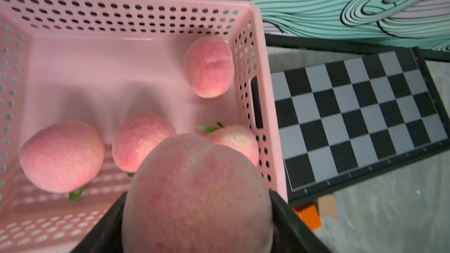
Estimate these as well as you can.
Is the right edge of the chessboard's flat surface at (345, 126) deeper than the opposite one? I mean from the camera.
yep
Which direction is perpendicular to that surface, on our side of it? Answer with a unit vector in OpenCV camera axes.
[0.31, -0.05, -0.95]
